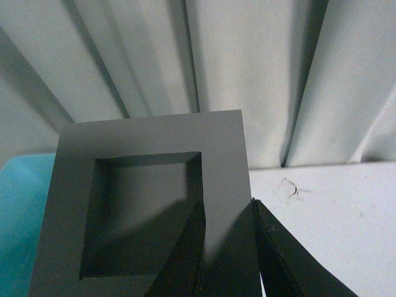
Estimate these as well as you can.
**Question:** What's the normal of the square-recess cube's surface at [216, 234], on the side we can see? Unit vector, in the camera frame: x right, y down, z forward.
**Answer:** x=-0.09, y=-0.39, z=-0.92

